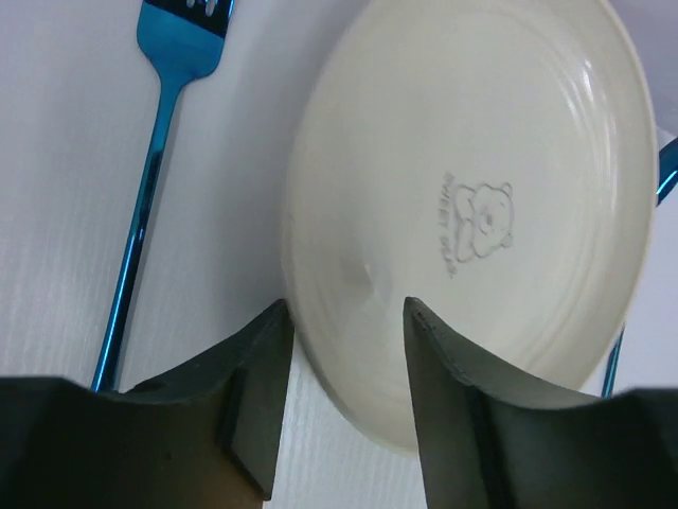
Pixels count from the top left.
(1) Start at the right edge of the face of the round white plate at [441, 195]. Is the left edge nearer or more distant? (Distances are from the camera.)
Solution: Nearer
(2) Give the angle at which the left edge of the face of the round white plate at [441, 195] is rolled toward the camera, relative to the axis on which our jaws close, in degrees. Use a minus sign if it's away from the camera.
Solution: 27
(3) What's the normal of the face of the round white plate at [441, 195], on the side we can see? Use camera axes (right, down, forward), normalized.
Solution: [0.43, 0.17, -0.89]
